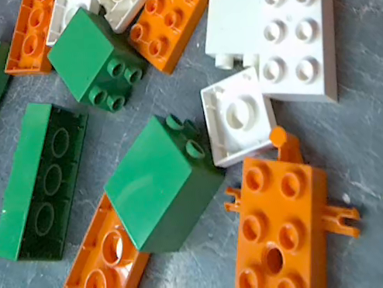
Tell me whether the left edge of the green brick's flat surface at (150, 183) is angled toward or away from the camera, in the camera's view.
Away
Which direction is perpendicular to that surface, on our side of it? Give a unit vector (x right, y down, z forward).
[-0.49, -0.12, -0.86]
